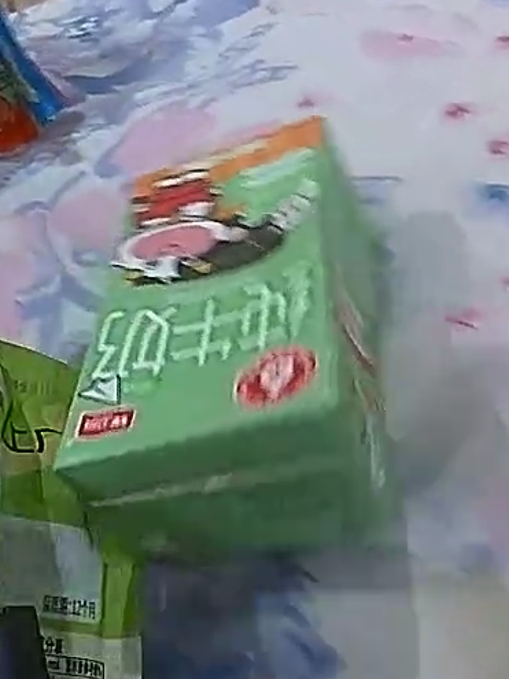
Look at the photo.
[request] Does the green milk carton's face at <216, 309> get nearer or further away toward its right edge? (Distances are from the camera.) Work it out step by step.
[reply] Normal (right, down, forward): x=-0.33, y=-0.69, z=-0.65
Result: nearer
